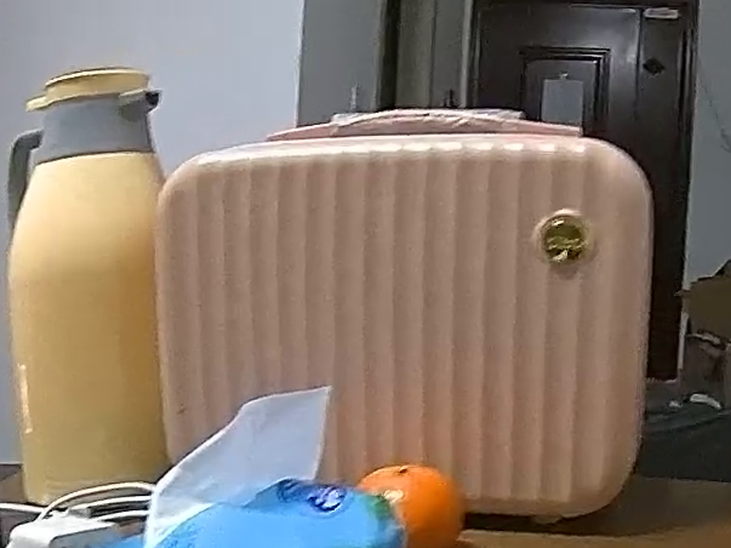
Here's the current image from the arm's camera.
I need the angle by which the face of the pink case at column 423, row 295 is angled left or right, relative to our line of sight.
12 degrees left
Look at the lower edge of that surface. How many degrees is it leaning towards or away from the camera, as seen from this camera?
5 degrees away
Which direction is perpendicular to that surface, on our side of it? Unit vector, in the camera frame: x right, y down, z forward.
x=-0.26, y=0.07, z=-0.96
